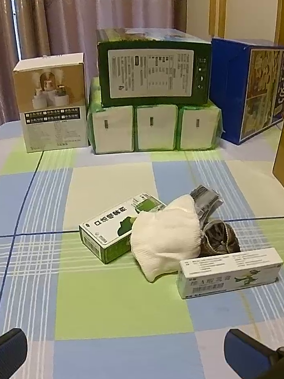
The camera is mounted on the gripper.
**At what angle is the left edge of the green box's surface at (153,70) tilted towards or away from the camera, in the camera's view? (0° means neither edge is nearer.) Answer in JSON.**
{"direction": "towards", "degrees": 10}

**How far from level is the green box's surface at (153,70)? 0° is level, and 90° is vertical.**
89°.

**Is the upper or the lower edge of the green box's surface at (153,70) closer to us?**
The upper edge.

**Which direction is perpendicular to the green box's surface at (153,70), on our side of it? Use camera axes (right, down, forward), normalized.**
[0.14, 0.56, -0.82]

